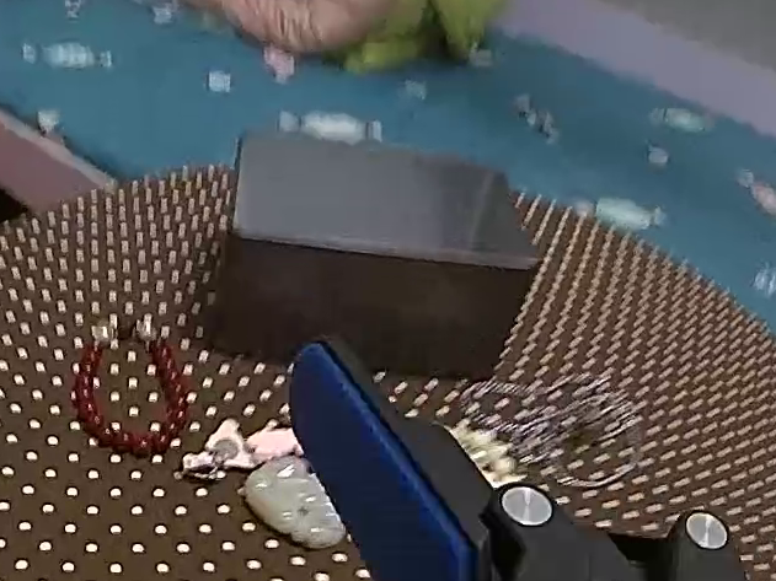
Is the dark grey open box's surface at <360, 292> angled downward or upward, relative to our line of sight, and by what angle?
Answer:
Down by 38 degrees.
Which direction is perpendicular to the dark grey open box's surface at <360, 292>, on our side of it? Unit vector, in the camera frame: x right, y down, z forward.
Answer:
(0.11, 0.61, -0.79)
